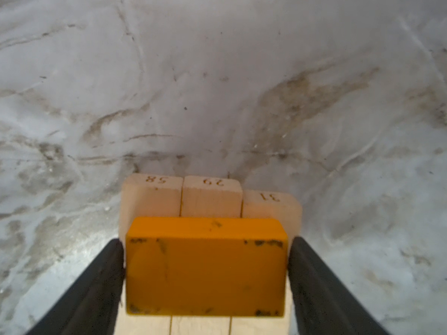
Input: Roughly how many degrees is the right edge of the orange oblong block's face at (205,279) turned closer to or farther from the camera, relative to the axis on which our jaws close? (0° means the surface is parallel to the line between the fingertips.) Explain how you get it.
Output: Normal (right, down, forward): [0.07, 0.24, -0.97]
Line between the fingertips: [1.00, -0.01, 0.07]
Result: 0 degrees.
